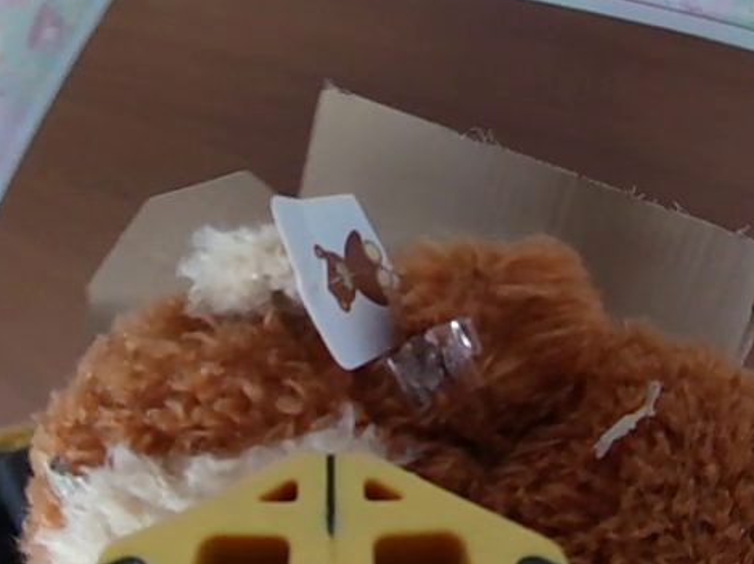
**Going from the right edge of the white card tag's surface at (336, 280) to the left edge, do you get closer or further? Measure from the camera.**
Closer

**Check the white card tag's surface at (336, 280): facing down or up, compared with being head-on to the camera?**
Up

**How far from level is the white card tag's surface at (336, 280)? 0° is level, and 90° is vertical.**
57°

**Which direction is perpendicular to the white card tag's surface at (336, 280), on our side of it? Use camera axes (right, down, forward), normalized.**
(0.65, -0.47, -0.60)

